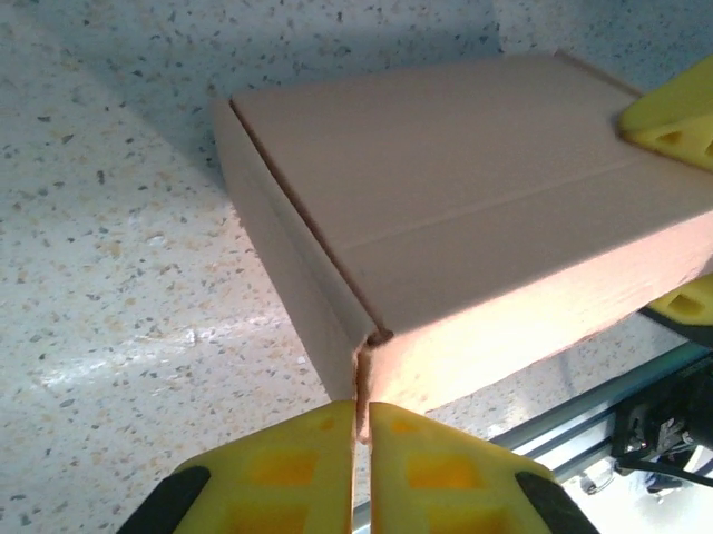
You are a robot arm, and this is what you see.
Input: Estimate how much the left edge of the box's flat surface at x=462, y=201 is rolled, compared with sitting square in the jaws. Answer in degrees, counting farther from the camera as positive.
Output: -5
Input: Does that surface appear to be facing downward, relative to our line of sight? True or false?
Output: False.
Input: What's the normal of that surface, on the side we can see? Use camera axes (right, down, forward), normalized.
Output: (0.07, -0.70, -0.71)
